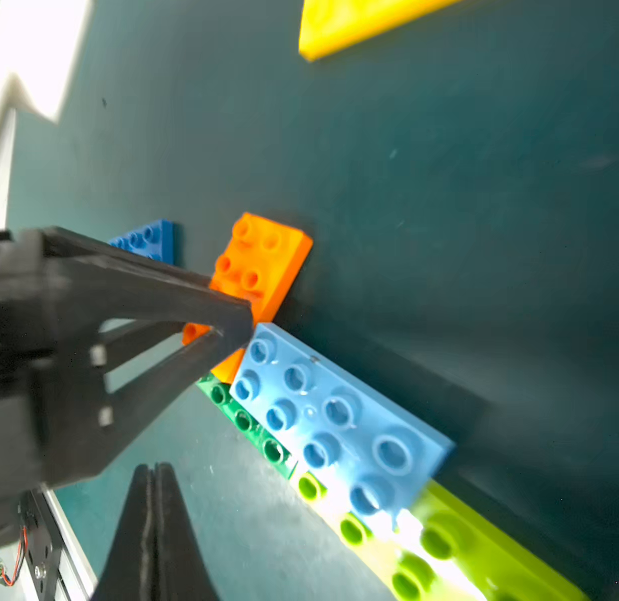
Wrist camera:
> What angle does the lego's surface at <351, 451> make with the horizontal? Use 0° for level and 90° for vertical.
2°
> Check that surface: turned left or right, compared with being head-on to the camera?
Left
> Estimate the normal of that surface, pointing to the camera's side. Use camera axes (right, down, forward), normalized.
[-0.42, -0.06, -0.90]
